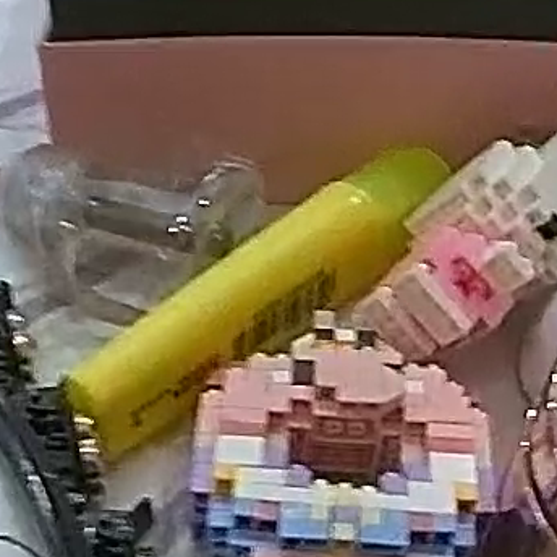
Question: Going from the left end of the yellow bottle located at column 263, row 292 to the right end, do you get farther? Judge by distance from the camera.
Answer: Yes.

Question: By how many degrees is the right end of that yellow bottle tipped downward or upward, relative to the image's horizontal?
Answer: Up by 36°.

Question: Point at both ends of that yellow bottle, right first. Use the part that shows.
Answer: column 446, row 159 and column 79, row 424

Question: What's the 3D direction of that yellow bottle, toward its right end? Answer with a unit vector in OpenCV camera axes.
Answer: x=0.70, y=-0.51, z=0.50

